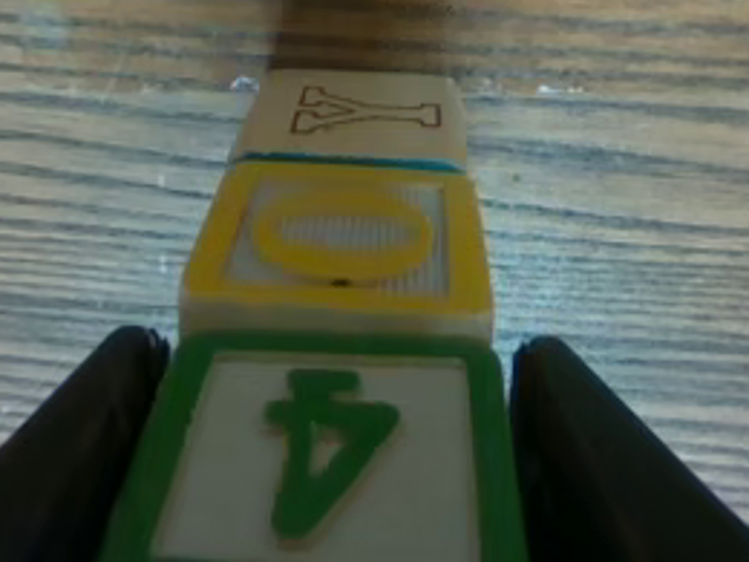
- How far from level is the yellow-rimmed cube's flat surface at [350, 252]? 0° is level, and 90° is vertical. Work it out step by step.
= Normal (right, down, forward): x=0.03, y=-0.84, z=-0.54
Up: x=-0.05, y=0.53, z=-0.85
Result: 89°
